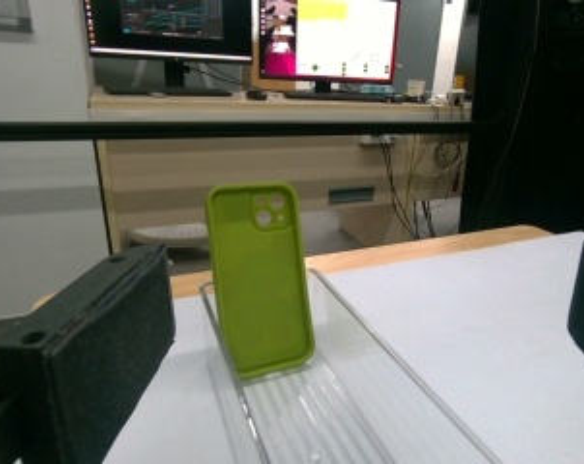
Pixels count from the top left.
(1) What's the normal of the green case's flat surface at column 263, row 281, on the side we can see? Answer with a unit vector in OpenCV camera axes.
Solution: x=0.32, y=-0.07, z=-0.95
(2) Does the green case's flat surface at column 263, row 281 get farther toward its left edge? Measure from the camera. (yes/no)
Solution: no
